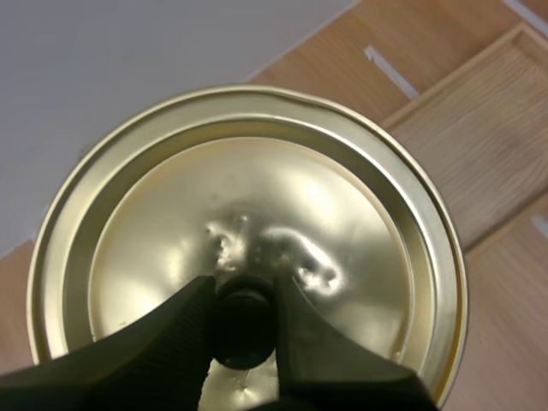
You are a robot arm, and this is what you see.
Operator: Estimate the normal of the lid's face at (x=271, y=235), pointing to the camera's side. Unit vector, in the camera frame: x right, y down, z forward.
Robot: [-0.02, 0.05, -1.00]
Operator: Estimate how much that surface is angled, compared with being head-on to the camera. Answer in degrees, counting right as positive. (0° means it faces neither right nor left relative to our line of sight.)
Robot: -2
